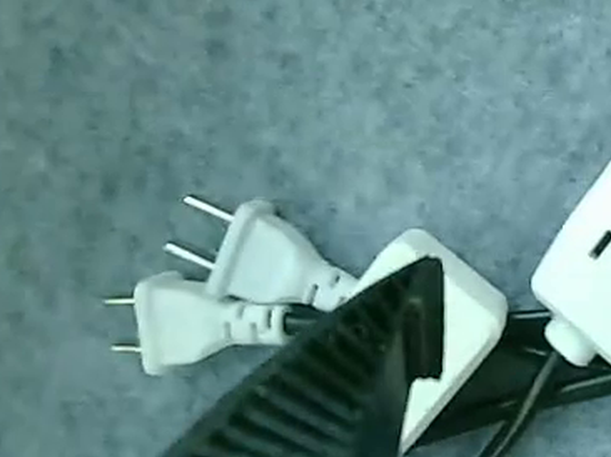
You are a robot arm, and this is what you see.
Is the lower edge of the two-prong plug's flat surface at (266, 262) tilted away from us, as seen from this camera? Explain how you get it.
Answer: Normal (right, down, forward): [-0.48, 0.11, -0.87]
Result: Yes
